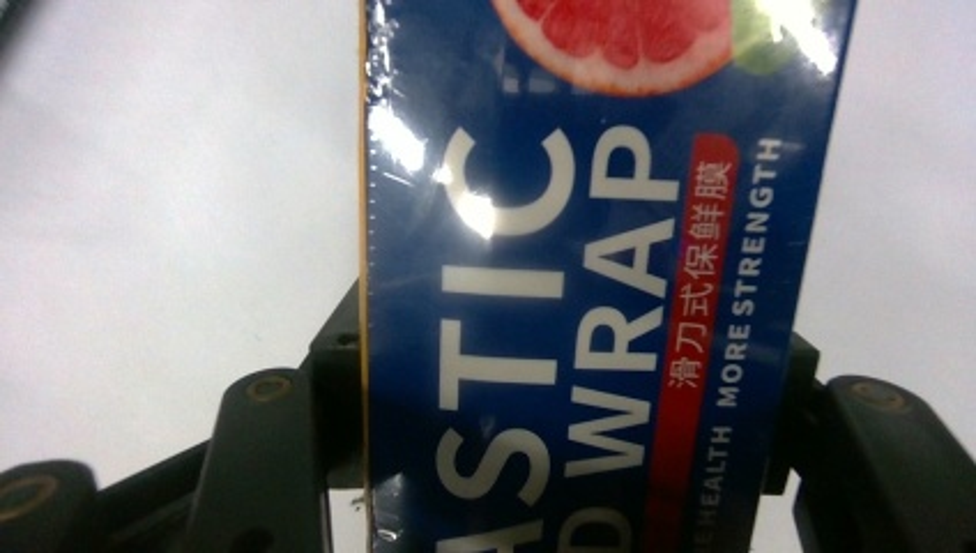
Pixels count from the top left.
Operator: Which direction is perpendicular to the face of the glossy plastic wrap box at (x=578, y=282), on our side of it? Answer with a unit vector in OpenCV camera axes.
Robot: x=0.01, y=0.27, z=-0.96
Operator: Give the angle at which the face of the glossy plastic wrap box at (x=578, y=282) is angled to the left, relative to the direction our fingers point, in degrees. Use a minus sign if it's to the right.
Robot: 0
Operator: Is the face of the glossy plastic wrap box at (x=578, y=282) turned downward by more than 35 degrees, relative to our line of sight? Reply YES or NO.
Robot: NO
